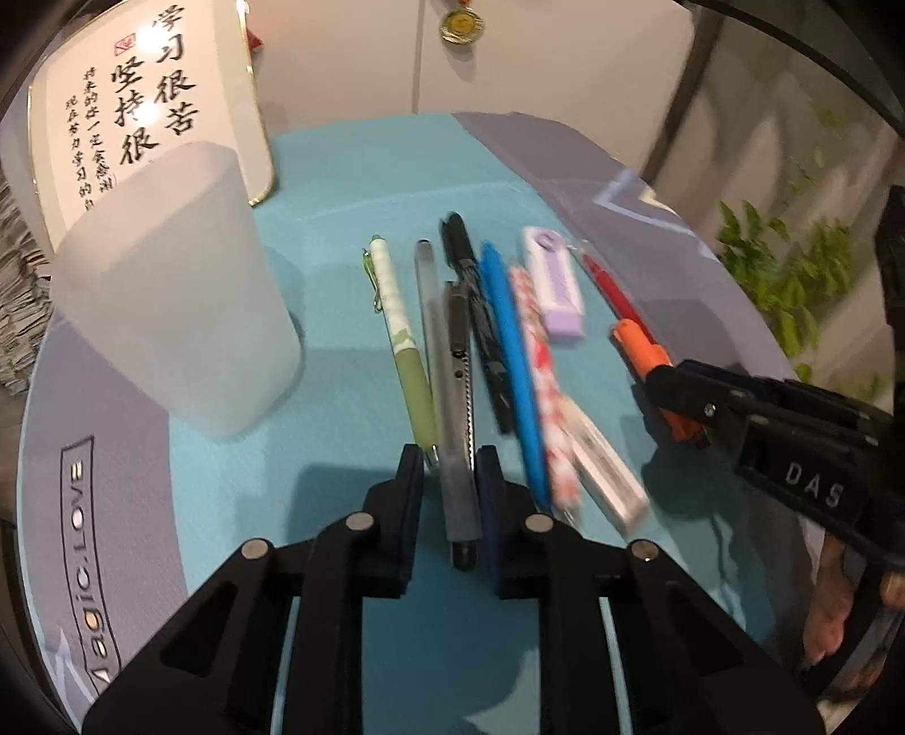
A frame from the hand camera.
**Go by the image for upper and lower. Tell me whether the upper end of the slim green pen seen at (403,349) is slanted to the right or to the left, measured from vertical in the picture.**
to the left

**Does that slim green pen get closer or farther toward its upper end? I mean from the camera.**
farther

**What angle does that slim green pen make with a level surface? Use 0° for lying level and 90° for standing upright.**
1°

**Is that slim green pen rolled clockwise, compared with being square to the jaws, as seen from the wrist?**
nope

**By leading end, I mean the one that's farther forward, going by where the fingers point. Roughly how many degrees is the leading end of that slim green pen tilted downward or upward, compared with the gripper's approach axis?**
upward by 46°

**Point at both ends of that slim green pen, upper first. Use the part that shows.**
(372,236) and (438,462)

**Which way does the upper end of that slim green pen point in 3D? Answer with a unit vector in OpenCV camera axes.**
x=-0.31, y=-0.84, z=0.45

